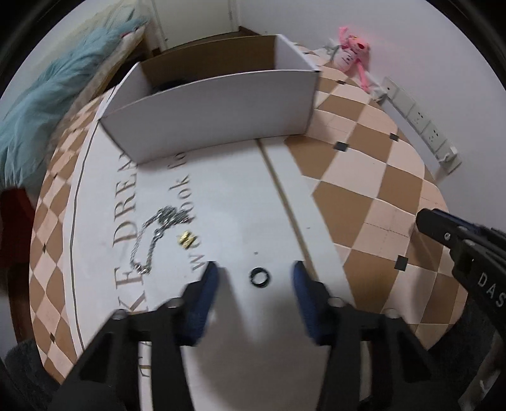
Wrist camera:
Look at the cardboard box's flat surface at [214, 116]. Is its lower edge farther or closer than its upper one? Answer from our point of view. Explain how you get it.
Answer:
Normal (right, down, forward): (0.17, 0.90, -0.41)
Result: Farther
